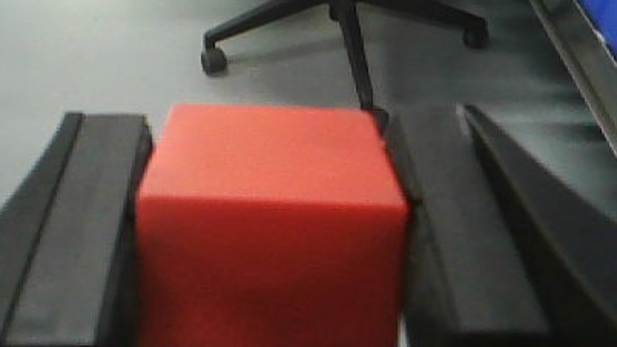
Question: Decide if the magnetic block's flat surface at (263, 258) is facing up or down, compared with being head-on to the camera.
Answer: down

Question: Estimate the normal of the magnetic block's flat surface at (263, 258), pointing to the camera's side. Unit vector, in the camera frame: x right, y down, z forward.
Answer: (0.03, 0.54, -0.84)

